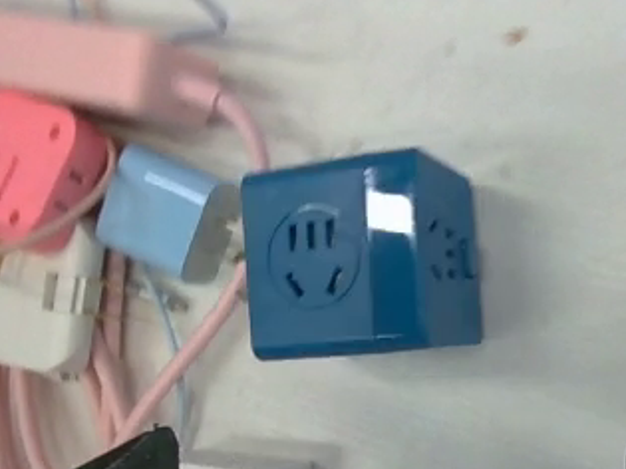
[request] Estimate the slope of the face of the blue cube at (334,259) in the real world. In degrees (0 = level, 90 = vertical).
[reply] 2 deg.
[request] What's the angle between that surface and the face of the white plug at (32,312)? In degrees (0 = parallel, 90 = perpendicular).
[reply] 5 deg.
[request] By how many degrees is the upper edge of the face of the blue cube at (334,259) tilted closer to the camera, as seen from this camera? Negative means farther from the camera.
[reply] -3
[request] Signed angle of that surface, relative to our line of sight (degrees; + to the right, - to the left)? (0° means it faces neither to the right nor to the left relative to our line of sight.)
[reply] -27
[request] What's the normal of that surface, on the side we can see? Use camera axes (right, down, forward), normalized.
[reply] [-0.47, -0.07, -0.88]
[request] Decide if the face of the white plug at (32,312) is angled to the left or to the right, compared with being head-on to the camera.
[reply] To the left.
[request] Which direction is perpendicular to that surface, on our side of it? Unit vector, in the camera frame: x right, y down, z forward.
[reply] [-0.49, -0.15, -0.86]
